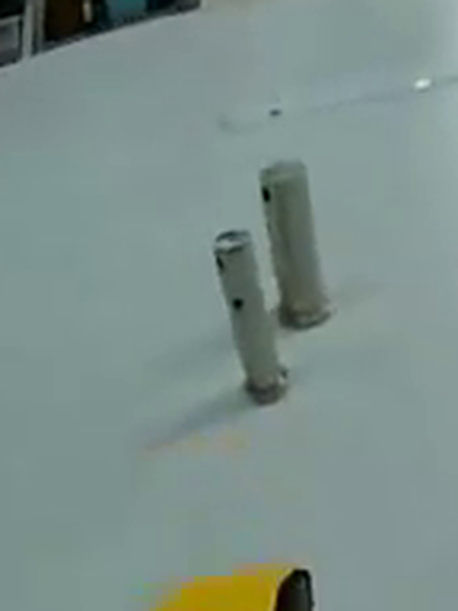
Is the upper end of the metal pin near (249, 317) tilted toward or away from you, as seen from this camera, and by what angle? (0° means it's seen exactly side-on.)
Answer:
34 degrees toward me.
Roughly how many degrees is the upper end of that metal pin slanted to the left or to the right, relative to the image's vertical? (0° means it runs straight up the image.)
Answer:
14 degrees to the left.
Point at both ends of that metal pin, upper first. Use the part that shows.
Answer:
(230, 231) and (272, 401)
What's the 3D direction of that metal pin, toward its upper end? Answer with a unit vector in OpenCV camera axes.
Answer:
[-0.22, -0.82, -0.53]
